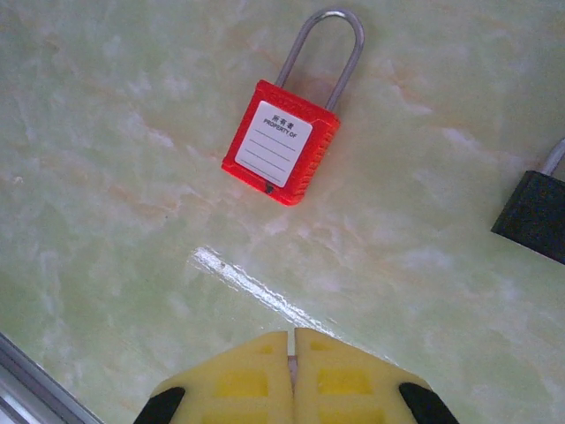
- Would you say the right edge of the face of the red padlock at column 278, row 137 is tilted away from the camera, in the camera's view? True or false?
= False
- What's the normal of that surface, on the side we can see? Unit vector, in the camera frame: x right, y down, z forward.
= (-0.32, 0.10, -0.94)
